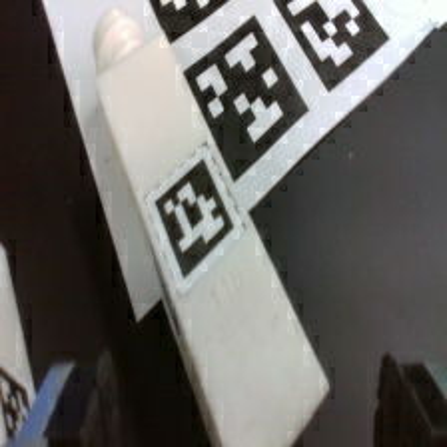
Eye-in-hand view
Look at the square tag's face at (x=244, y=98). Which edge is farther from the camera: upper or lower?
the upper edge
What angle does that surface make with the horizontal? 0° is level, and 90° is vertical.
0°
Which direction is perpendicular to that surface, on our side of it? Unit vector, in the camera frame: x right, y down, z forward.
[0.01, -0.53, -0.85]
